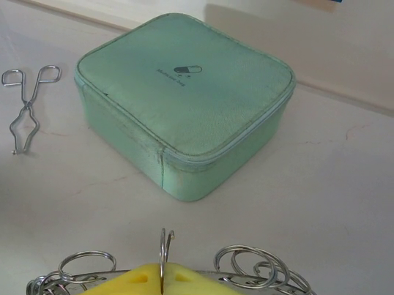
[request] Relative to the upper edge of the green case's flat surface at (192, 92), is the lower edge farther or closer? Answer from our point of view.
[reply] Closer
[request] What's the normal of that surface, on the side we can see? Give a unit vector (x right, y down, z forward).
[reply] x=0.10, y=-0.62, z=-0.78
